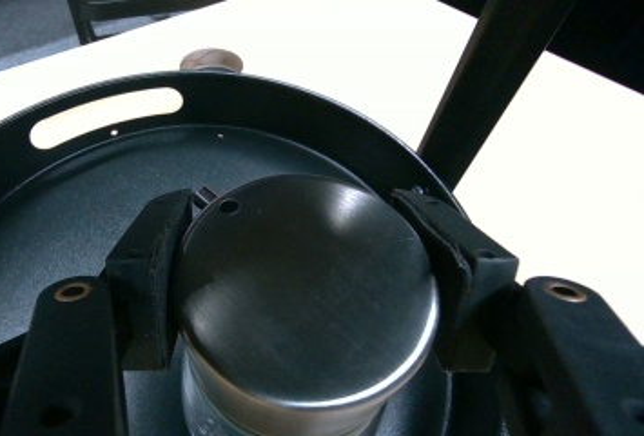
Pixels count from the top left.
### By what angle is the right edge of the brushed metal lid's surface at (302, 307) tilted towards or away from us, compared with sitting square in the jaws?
1° towards us.

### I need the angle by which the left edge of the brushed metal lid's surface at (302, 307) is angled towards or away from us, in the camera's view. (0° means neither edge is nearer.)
5° towards us.

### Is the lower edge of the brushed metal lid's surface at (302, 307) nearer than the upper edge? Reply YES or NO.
YES

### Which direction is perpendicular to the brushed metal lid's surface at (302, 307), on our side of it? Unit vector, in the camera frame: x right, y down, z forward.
[0.11, -0.62, -0.78]

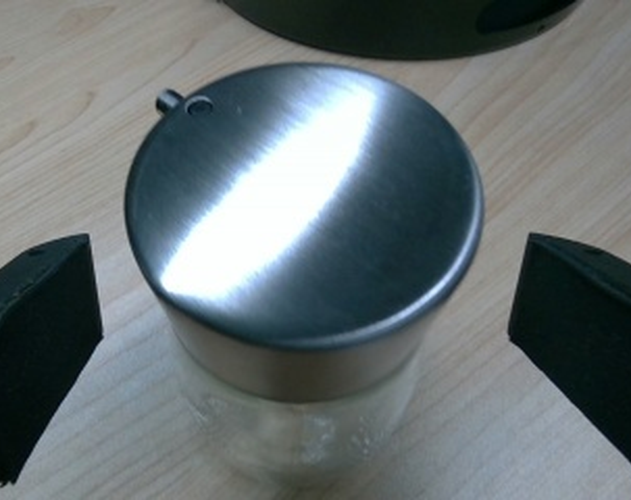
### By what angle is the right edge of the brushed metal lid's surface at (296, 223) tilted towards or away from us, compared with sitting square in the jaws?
2° towards us.

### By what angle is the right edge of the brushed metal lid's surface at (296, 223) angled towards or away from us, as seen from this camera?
2° away from us.

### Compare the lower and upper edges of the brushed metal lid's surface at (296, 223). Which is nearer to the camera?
The lower edge.

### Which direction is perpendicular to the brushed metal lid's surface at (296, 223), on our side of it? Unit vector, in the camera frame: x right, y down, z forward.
[0.06, -0.47, -0.88]

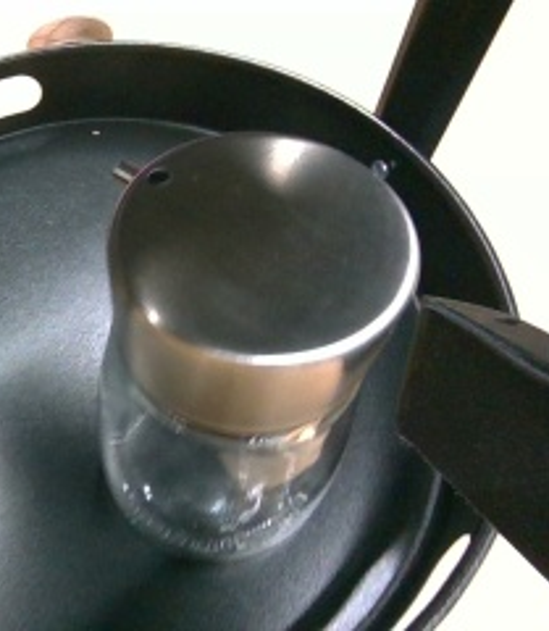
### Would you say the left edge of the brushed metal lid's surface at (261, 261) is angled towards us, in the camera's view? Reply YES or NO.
YES

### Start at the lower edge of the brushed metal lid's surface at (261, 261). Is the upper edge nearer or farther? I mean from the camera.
Farther.

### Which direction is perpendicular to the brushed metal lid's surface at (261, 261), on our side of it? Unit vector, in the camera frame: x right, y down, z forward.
[0.16, -0.55, -0.82]

